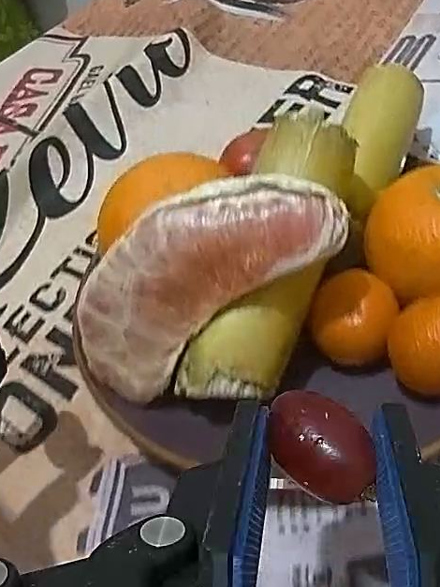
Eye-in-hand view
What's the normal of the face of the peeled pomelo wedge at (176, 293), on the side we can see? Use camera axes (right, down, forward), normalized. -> [-0.22, 0.27, -0.94]
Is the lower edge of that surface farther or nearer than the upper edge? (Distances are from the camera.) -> Farther
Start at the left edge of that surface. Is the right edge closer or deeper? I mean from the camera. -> Closer
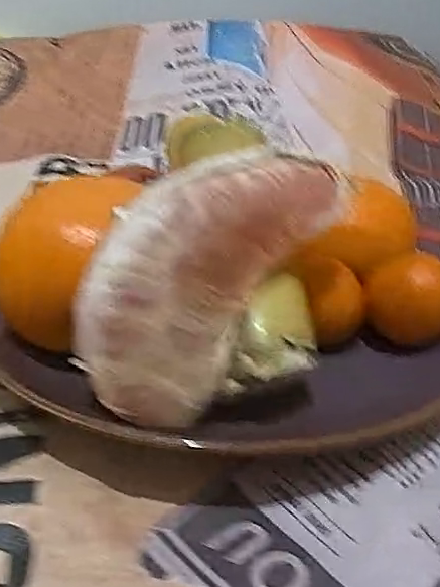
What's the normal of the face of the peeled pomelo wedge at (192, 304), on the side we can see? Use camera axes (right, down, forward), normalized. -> [0.47, -0.06, -0.88]
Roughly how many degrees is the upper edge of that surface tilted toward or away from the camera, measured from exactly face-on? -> 3 degrees away
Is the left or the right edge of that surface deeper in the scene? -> Right
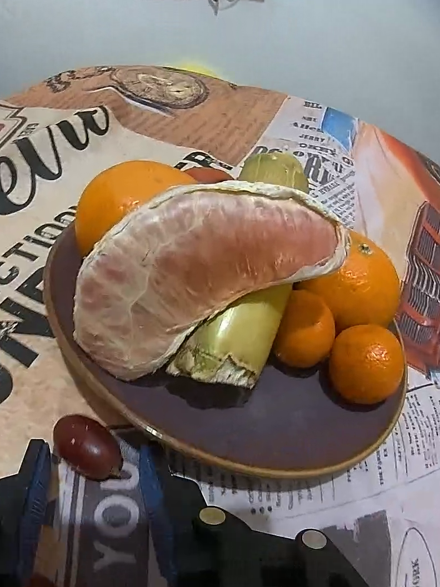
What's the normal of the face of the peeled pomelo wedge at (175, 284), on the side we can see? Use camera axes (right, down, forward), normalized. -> [0.19, 0.19, -0.96]
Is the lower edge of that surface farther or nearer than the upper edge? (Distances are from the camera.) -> Farther
